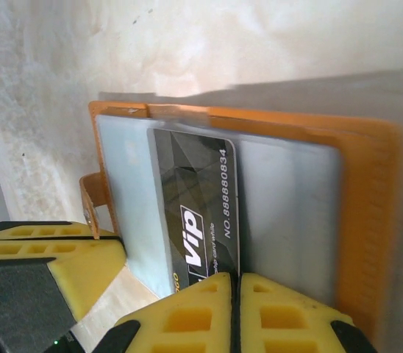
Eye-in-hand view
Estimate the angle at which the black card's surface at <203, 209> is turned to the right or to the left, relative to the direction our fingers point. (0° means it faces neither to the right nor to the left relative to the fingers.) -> 45 deg to the left
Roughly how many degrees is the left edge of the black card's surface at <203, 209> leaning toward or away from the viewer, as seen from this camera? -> 54 deg away from the viewer
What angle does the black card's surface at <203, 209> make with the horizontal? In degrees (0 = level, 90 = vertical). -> 2 deg
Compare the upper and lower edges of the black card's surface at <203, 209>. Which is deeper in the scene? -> The lower edge
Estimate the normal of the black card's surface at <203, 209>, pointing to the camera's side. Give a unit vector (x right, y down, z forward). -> [-0.78, 0.22, -0.59]
